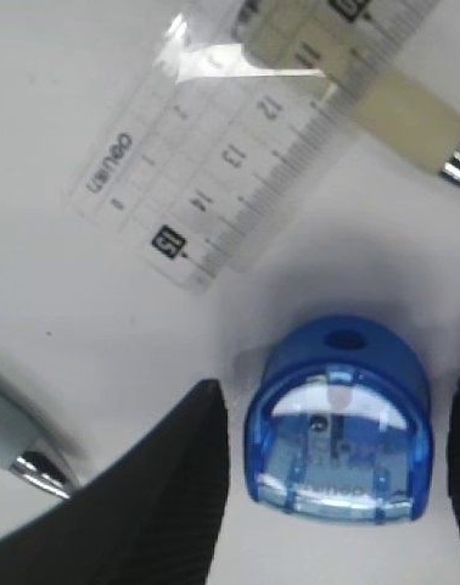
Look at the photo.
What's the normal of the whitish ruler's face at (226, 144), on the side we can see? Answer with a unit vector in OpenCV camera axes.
(-0.26, 0.41, -0.88)
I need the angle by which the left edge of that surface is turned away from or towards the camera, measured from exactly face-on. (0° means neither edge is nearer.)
16 deg away from the camera.
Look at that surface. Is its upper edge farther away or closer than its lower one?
Closer.
